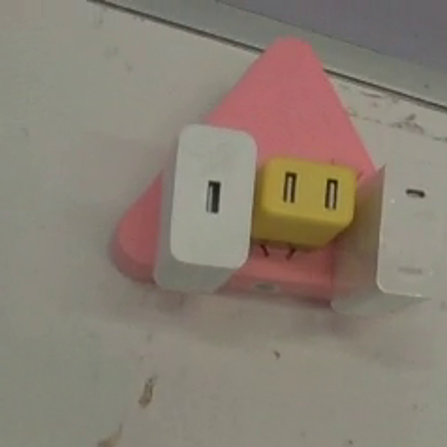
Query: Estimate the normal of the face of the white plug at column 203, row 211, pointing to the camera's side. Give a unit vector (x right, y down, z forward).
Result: (0.21, -0.30, -0.93)
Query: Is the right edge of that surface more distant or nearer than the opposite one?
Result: More distant.
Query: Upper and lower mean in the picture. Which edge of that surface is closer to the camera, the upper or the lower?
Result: The lower edge.
